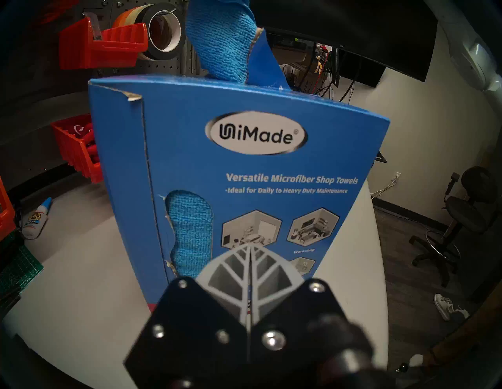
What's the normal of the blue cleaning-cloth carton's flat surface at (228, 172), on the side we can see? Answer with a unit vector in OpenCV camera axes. x=0.21, y=0.53, z=-0.82
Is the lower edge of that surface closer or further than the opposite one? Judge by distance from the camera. further
